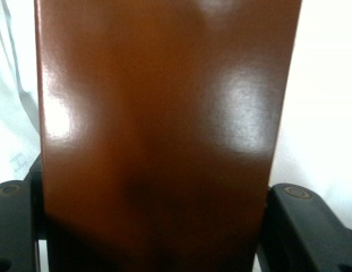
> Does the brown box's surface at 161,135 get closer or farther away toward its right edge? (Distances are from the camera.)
farther away
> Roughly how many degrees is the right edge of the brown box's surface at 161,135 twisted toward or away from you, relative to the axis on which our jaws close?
toward by 3 degrees
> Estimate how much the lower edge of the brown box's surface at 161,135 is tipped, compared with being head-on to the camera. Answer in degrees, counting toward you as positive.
-13
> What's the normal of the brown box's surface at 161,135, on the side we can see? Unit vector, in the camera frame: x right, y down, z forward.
x=0.20, y=0.22, z=-0.96
